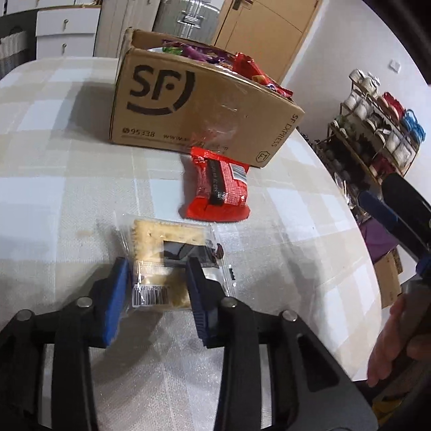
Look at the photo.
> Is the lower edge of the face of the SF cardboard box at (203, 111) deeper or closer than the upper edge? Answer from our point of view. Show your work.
Normal (right, down, forward): x=0.18, y=0.87, z=-0.46
Result: Deeper.
